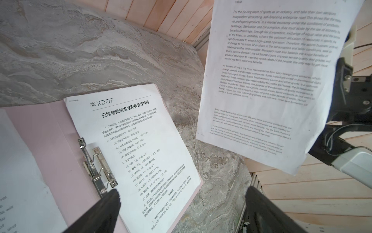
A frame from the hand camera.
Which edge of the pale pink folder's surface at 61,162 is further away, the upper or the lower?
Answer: the upper edge
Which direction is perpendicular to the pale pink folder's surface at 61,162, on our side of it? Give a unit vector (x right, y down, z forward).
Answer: [0.73, -0.38, -0.57]
